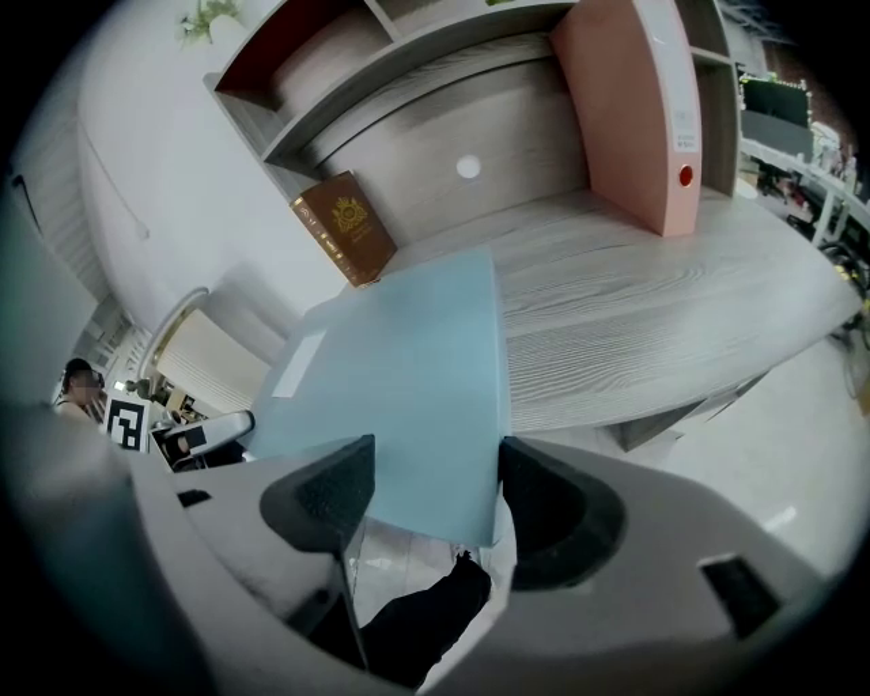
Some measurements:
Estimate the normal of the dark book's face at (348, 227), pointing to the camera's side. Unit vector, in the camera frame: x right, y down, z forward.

(0.86, -0.01, -0.51)

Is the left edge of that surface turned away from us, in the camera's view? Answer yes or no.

No

